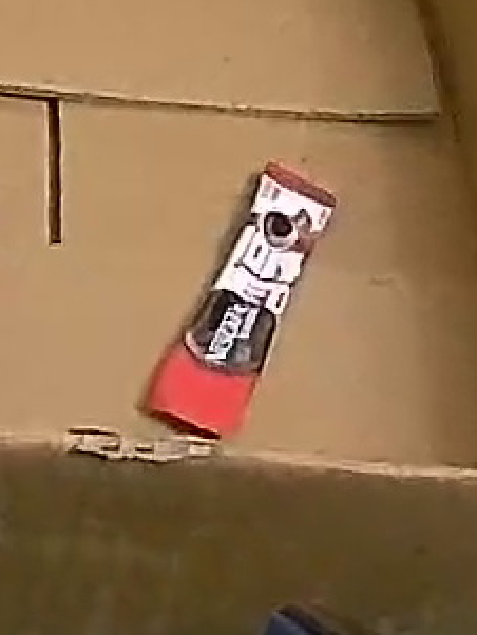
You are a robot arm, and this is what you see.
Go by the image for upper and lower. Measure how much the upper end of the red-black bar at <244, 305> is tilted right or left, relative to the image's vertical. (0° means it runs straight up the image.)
Right by 25 degrees
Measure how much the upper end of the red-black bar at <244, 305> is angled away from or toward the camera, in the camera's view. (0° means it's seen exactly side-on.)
Away from the camera by 40 degrees
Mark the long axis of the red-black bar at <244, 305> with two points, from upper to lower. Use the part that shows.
<304, 174> and <180, 435>
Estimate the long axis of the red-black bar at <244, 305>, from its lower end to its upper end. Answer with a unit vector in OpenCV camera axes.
[0.34, -0.69, 0.64]
